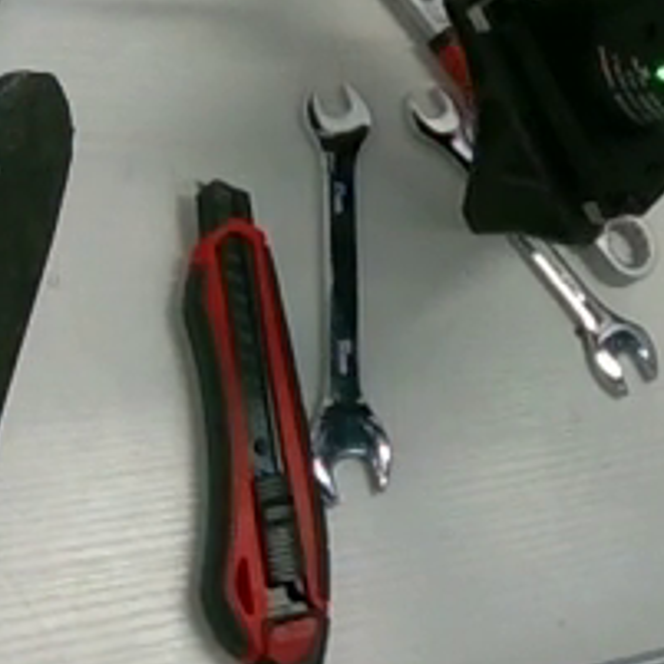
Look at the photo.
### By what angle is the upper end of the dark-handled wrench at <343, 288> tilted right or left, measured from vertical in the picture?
1° left.

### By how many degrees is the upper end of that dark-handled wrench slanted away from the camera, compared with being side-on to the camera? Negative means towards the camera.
18

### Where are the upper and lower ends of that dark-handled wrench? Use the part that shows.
<339, 87> and <348, 502>

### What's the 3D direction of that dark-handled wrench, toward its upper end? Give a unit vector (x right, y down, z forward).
(-0.03, -0.96, 0.28)

